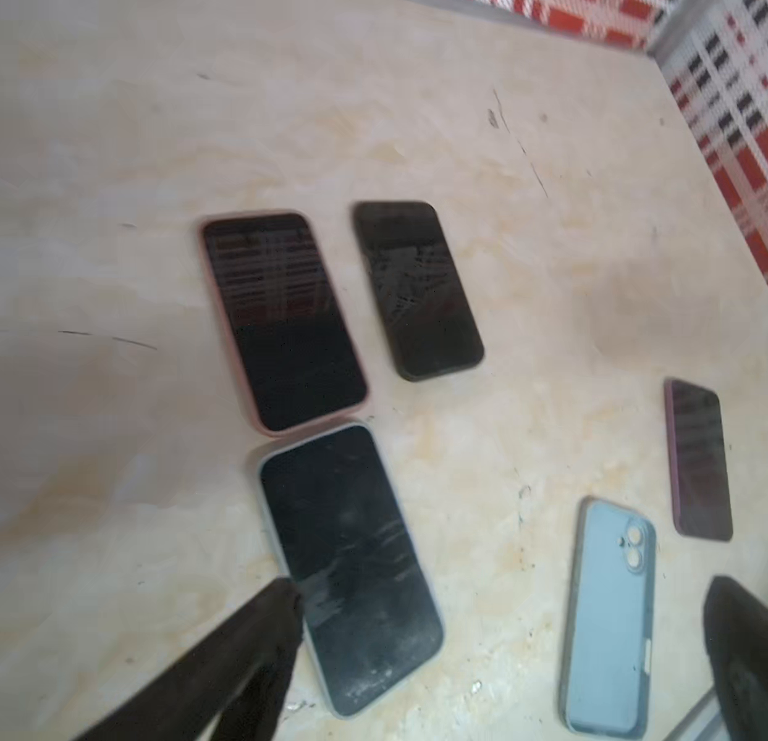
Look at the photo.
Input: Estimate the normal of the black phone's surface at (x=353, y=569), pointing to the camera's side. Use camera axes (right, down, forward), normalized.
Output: x=0.19, y=-0.31, z=-0.93
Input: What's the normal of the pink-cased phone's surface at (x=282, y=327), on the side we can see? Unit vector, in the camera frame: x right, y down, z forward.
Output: x=0.20, y=-0.31, z=-0.93
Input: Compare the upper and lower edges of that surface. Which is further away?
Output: upper
